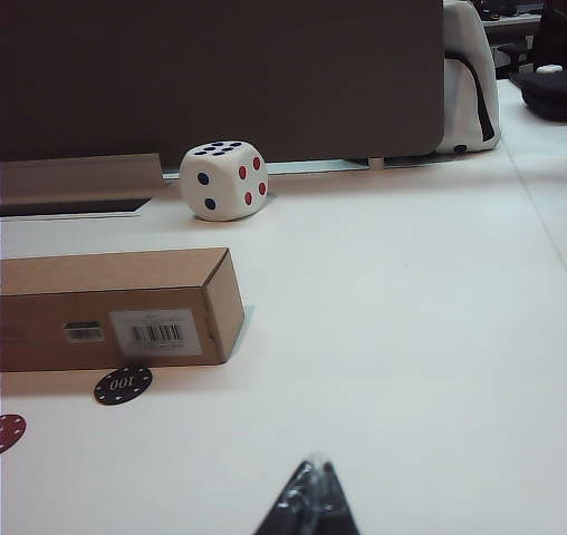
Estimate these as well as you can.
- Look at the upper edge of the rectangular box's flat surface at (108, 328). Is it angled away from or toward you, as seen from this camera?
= toward
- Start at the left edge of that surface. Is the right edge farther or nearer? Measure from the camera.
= nearer
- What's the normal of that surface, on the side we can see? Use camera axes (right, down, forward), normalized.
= (-0.20, 0.43, -0.88)
